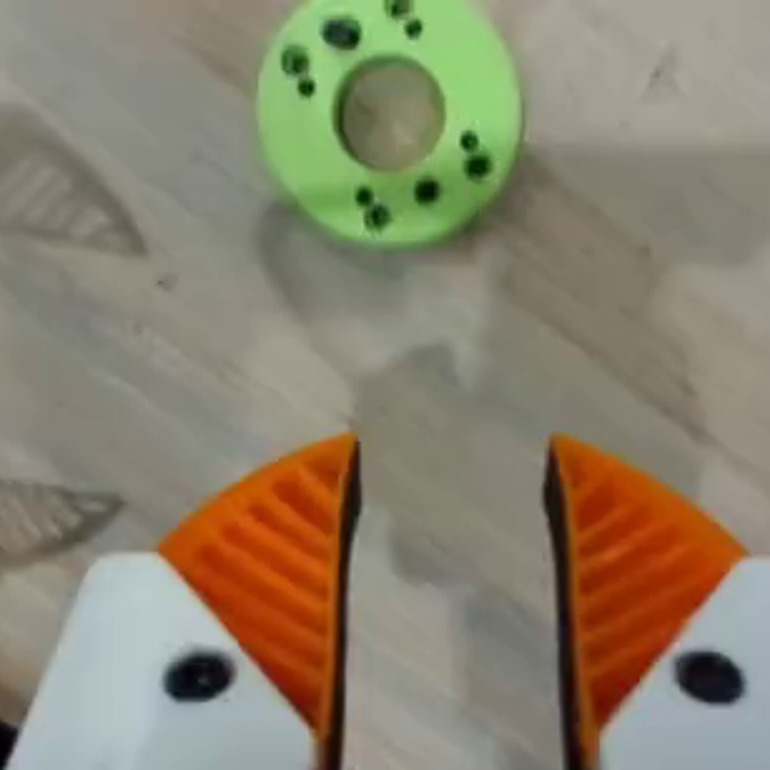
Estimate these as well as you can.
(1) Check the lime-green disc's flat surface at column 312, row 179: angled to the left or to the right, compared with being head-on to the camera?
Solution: Left.
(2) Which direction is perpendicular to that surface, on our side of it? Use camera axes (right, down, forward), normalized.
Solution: [-0.08, 0.24, -0.97]
